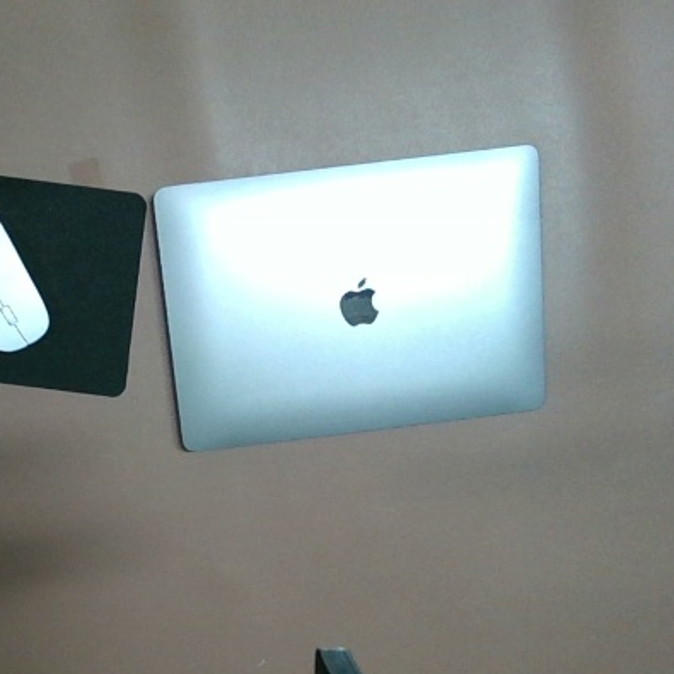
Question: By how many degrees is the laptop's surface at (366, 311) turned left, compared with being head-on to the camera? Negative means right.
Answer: -18

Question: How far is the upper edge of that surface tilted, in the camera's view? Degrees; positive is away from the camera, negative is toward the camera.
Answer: -1

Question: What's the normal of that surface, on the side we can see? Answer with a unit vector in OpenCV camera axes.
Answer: [0.27, 0.05, -0.96]

